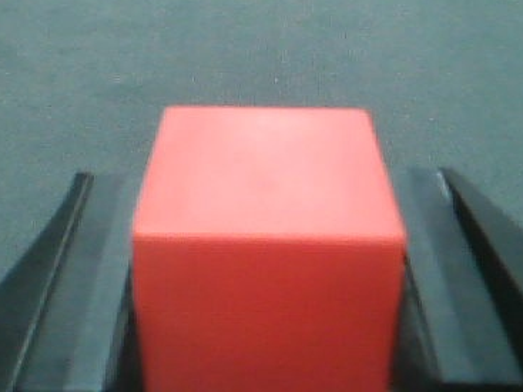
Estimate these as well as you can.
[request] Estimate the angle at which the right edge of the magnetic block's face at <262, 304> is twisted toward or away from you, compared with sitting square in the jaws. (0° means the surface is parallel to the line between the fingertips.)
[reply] 1° toward.
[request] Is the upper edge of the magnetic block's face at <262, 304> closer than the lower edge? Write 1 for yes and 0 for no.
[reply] 1
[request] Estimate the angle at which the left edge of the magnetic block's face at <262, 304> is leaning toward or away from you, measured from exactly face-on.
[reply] 0°.
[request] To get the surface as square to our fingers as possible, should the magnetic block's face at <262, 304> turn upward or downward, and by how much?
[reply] Turn it 3° down.
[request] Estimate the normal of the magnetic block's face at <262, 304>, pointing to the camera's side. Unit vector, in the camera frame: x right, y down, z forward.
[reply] [0.00, 0.53, -0.85]
